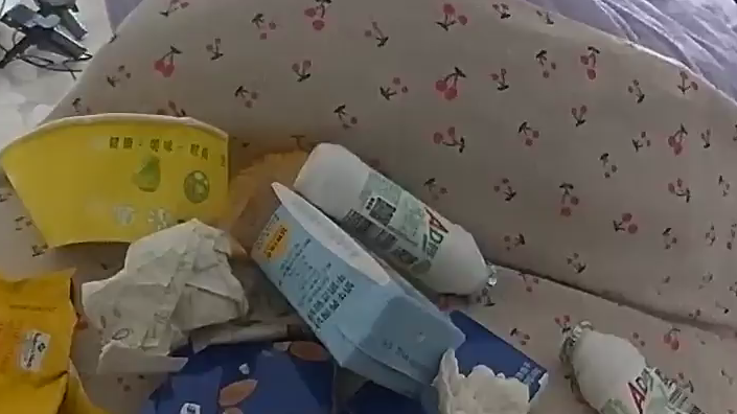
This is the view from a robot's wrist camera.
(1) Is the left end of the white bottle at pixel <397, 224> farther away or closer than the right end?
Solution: closer
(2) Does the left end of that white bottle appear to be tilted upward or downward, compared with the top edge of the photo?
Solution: upward
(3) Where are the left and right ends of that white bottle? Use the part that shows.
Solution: <305, 161> and <486, 293>
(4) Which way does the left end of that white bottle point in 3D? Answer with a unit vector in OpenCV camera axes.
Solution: x=-0.80, y=-0.55, z=-0.24
